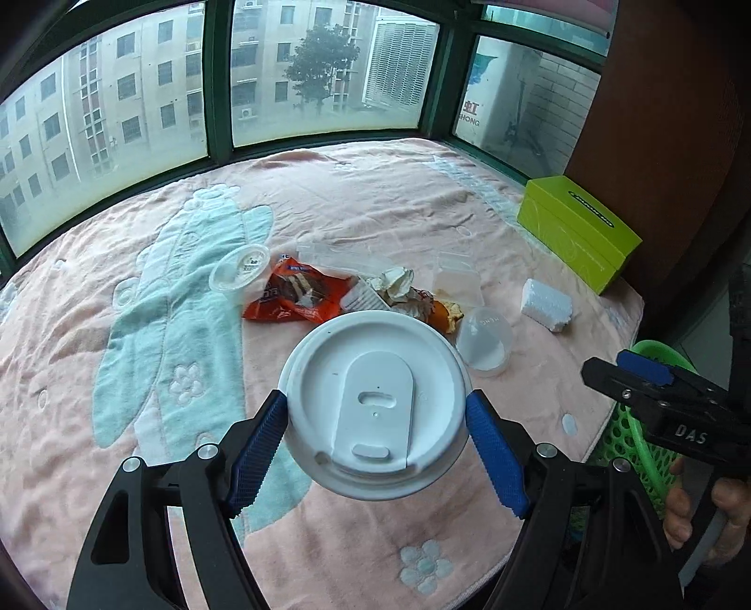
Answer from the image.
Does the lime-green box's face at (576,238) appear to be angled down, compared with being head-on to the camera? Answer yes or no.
Yes.
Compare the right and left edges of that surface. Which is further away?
The left edge.
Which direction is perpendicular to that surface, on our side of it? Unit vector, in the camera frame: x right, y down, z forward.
(-0.87, 0.36, -0.33)
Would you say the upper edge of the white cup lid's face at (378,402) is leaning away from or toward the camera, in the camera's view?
Away from the camera.
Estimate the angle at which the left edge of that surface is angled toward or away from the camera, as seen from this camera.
Toward the camera by 2°.
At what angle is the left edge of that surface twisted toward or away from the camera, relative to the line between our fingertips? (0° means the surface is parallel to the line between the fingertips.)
Toward the camera by 1°.
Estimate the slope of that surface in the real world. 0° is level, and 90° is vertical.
9°.
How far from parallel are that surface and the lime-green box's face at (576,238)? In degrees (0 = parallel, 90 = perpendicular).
88°.
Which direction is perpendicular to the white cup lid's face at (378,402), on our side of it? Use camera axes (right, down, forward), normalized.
(0.03, -0.57, -0.82)
